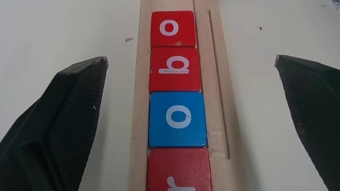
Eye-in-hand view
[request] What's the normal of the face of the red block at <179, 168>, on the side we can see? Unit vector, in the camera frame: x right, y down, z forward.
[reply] [-0.01, -0.38, -0.93]
